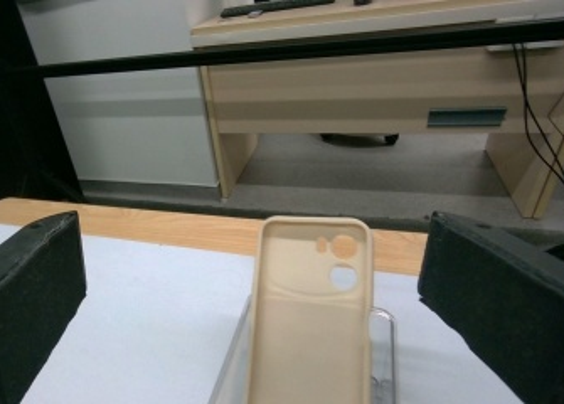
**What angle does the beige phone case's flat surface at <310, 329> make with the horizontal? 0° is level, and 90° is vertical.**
38°

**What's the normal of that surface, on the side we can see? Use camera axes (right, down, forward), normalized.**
x=-0.12, y=-0.35, z=-0.93

